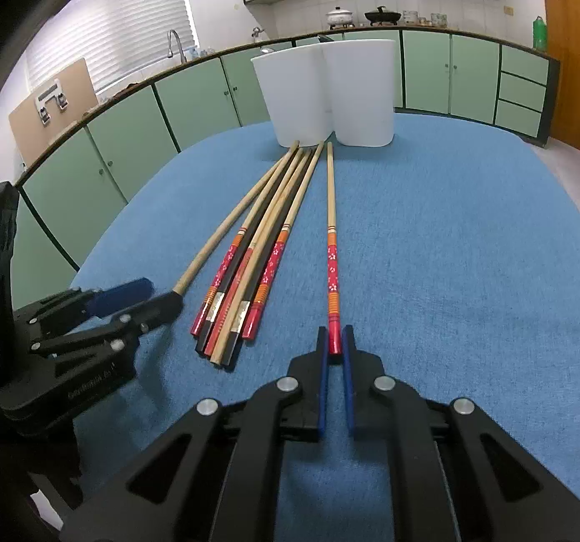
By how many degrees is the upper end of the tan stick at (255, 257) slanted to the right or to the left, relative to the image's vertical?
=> 24 degrees to the right
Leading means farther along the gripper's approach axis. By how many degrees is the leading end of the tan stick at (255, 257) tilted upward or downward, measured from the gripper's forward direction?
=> 38 degrees upward
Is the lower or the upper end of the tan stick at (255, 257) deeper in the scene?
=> the upper end
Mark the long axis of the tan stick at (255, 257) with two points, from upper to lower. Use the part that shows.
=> (306, 155) and (213, 363)
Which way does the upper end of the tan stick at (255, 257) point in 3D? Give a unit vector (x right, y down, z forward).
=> (0.26, -0.79, 0.56)
